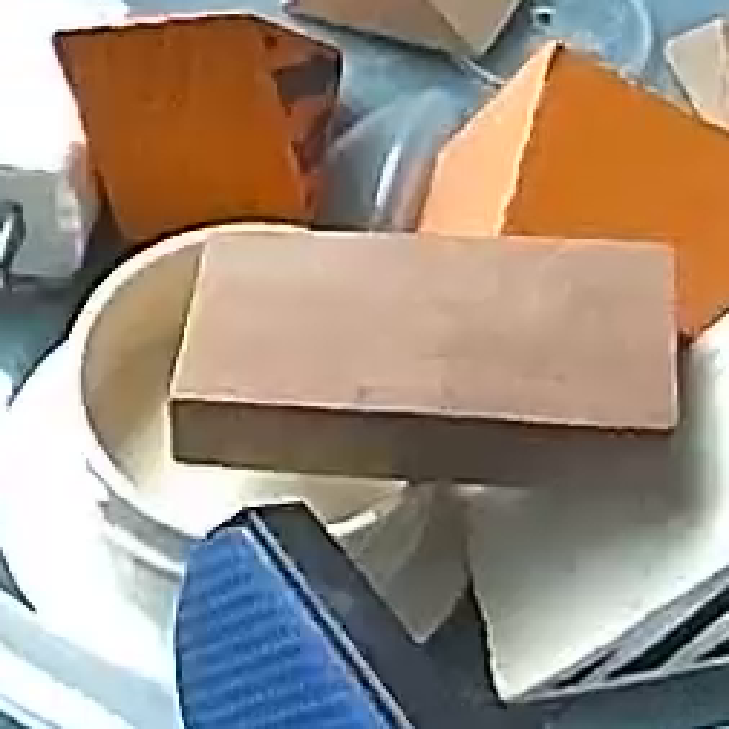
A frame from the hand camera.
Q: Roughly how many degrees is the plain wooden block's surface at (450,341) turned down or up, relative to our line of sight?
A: 40 degrees up
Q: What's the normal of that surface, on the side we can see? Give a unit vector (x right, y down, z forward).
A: [0.01, -0.63, -0.78]
